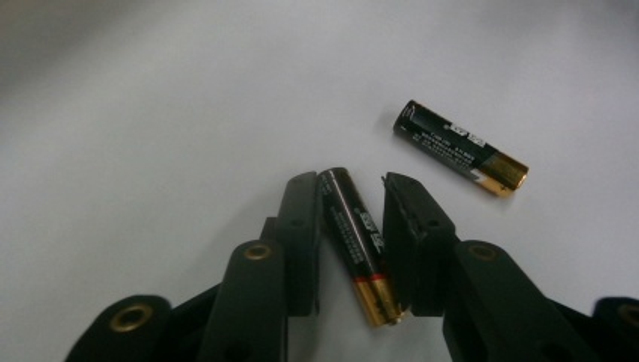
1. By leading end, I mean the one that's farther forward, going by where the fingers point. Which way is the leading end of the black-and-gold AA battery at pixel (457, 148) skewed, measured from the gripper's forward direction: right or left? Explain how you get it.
Ends: left (401, 113); right (519, 186)
Axis, right to left (right, down, forward): [-0.80, -0.56, 0.21]
Fingers: [0.00, -0.30, 0.95]
Result: Left
